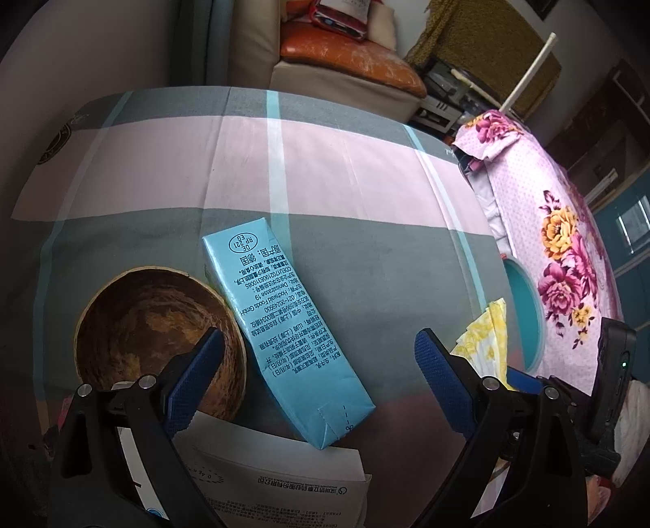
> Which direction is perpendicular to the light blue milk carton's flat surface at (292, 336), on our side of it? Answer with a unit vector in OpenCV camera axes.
(0.35, -0.37, -0.86)
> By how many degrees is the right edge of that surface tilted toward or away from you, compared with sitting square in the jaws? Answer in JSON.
{"direction": "away", "degrees": 18}
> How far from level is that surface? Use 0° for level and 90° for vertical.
2 degrees
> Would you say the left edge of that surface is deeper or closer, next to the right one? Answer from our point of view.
closer
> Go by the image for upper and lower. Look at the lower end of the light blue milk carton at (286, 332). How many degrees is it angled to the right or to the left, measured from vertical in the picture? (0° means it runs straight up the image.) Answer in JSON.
{"direction": "right", "degrees": 26}
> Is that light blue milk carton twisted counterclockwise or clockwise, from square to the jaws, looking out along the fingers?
CCW
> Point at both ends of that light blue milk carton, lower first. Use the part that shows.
(344, 438) and (237, 221)
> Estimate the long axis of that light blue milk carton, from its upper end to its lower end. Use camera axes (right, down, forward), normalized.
(0.45, 0.87, -0.18)
